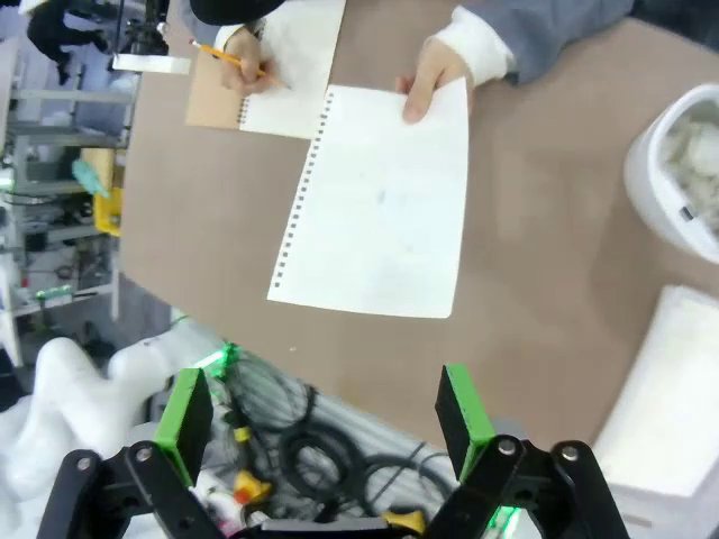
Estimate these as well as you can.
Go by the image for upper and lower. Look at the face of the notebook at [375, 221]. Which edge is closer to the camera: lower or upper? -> lower
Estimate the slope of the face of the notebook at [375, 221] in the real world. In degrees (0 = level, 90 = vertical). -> 36 deg
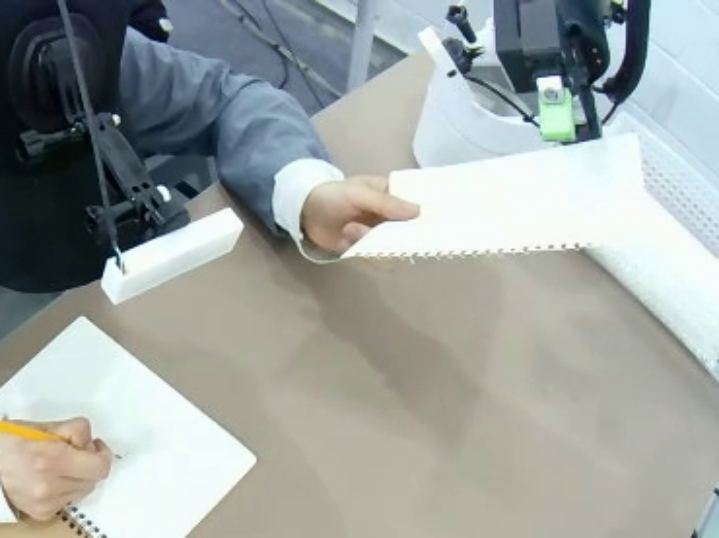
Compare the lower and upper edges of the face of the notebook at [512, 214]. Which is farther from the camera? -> upper
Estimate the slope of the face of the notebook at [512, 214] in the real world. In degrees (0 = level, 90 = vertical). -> 42 deg
